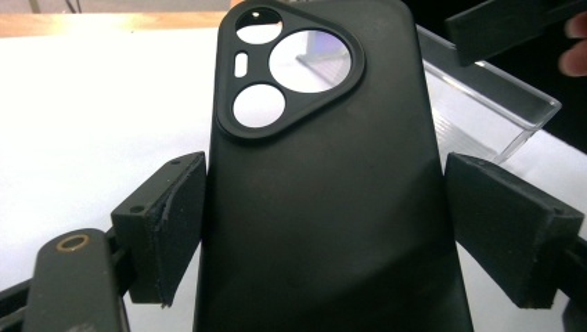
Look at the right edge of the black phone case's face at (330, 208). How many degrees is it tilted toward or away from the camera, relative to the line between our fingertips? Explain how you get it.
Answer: Normal (right, down, forward): [-0.03, -0.35, -0.94]
Line between the fingertips: [1.00, 0.00, 0.00]
Result: toward by 2°
